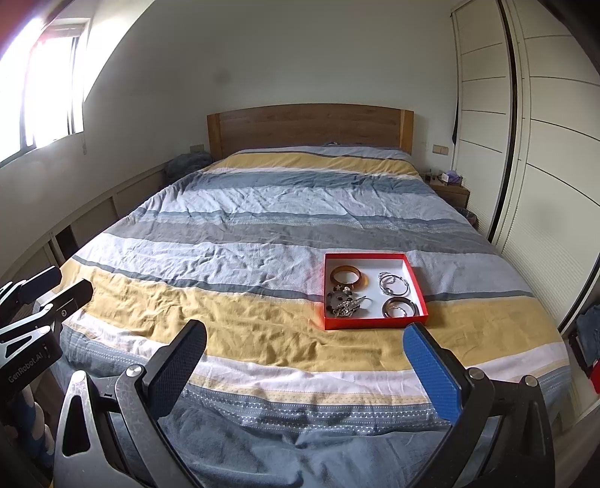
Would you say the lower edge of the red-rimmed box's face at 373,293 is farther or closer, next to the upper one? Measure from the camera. Closer.
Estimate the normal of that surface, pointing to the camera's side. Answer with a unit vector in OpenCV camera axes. (-0.05, -0.84, -0.54)
